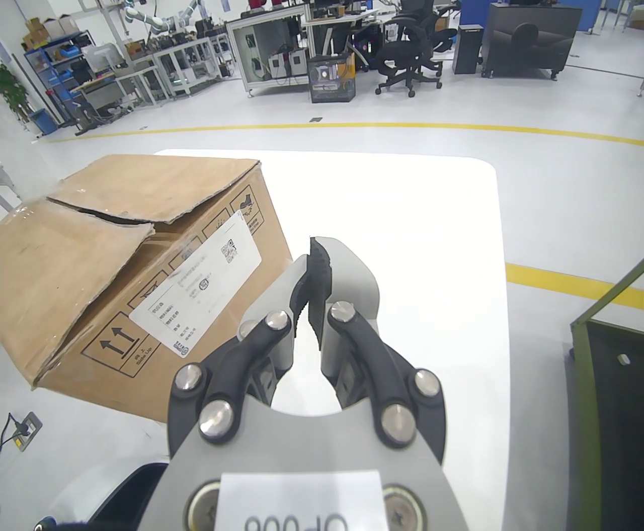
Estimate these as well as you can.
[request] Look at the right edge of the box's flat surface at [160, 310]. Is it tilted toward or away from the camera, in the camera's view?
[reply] away
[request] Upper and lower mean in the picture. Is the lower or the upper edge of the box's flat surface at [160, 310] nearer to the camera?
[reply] upper
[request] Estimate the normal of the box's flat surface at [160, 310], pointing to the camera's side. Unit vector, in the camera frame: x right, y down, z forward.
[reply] x=0.89, y=0.23, z=-0.39
